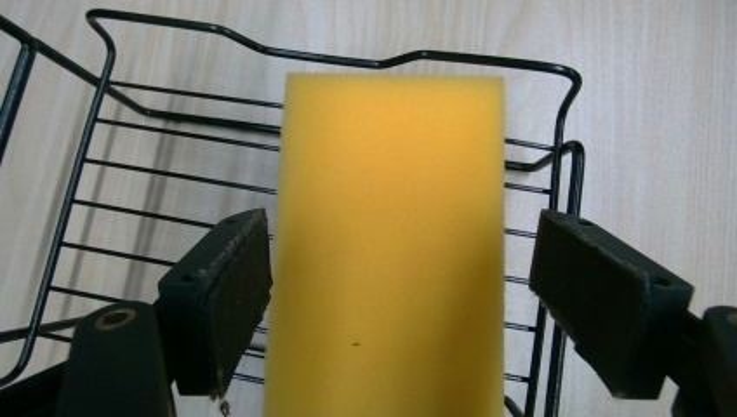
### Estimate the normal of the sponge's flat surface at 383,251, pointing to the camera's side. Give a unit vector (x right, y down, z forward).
[-0.04, -0.14, -0.99]

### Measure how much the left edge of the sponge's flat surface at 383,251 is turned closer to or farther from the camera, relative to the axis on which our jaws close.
2 deg farther from the camera

